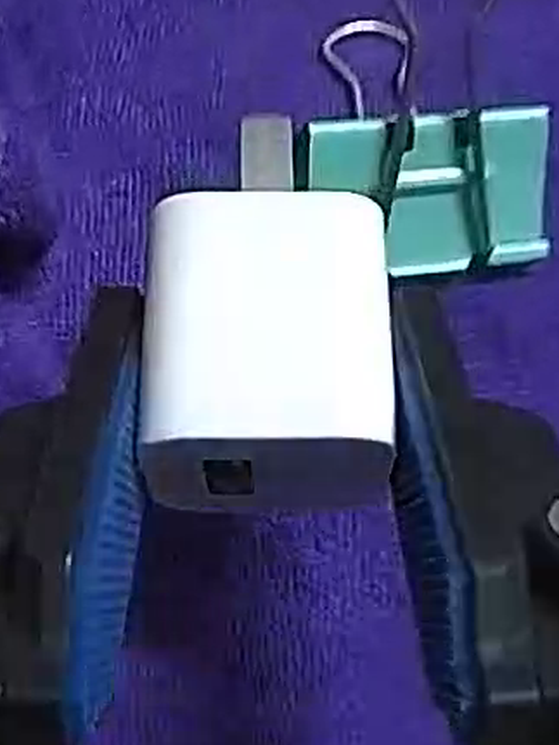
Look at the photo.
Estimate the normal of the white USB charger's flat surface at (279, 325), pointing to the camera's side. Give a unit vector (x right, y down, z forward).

x=0.01, y=-0.42, z=-0.91

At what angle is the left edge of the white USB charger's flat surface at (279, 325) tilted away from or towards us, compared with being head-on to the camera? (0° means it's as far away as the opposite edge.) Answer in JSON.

{"direction": "towards", "degrees": 1}

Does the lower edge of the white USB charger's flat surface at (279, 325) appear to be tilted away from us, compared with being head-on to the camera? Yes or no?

no

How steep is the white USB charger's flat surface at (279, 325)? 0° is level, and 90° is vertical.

6 degrees

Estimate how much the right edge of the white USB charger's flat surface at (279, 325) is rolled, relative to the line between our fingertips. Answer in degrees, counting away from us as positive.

-1

